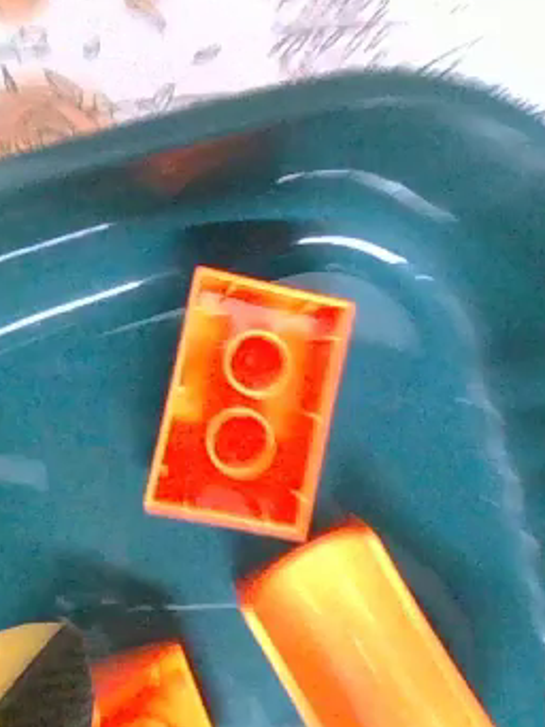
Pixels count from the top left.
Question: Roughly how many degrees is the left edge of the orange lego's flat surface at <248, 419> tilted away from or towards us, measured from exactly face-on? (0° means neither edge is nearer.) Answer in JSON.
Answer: {"direction": "towards", "degrees": 4}

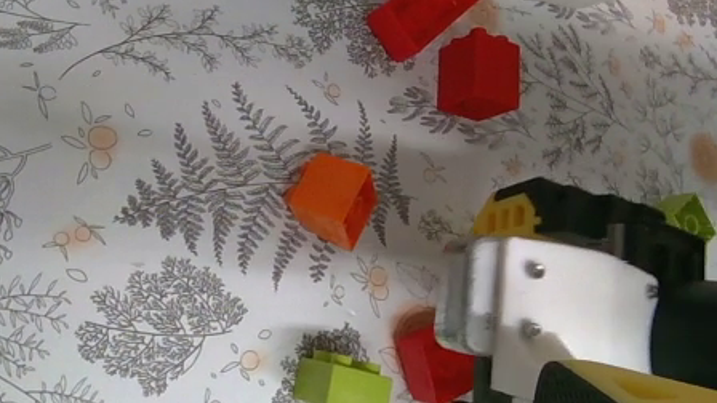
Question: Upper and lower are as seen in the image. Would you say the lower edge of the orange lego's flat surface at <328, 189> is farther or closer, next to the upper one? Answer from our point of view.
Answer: closer

